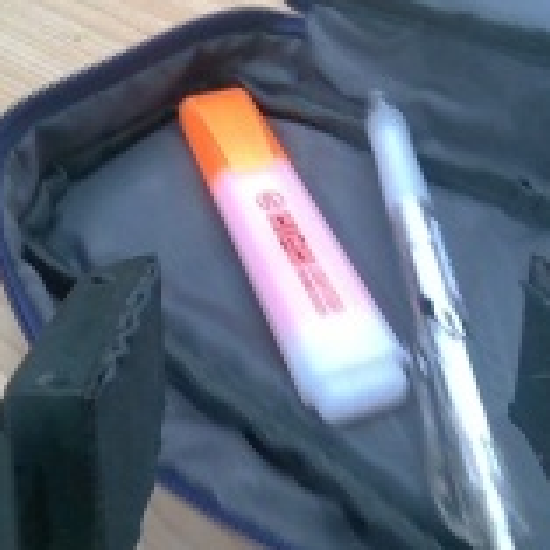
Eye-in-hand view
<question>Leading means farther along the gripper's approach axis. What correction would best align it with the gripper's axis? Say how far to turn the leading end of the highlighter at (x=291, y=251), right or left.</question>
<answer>Turn it right by 21 degrees.</answer>
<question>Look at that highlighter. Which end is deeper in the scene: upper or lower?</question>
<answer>The upper end.</answer>
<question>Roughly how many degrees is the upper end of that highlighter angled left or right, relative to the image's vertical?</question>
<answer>Left by 27 degrees.</answer>
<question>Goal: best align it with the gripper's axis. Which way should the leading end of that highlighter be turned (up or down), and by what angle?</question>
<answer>Turn it down by 28 degrees.</answer>
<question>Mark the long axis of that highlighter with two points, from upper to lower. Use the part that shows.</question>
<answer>(x=207, y=87) and (x=374, y=415)</answer>
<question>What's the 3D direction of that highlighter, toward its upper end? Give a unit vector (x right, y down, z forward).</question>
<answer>x=-0.32, y=-0.68, z=0.65</answer>
